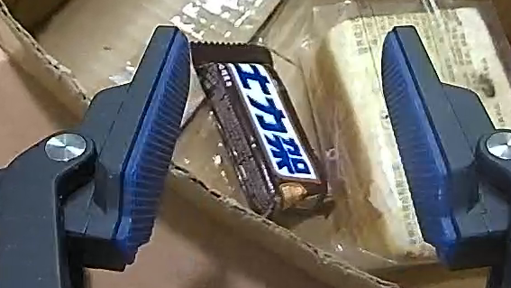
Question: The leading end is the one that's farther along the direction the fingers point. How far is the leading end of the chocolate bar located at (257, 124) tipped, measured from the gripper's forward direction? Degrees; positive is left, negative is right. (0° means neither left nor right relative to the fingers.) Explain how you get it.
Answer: Ends: upper (216, 32); lower (301, 215)
Axis, lower to upper (right, down, forward): [-0.38, -0.87, 0.30]
Fingers: [0.04, -0.65, 0.76]
Result: 27

